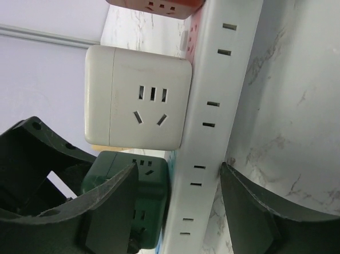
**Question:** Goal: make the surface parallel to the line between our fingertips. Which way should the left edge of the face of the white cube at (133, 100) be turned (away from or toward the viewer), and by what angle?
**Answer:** Turn it away from the viewer by 8°

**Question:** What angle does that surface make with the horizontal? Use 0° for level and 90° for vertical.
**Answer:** 72°

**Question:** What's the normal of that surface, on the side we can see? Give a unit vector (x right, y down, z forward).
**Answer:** x=0.09, y=0.24, z=-0.97

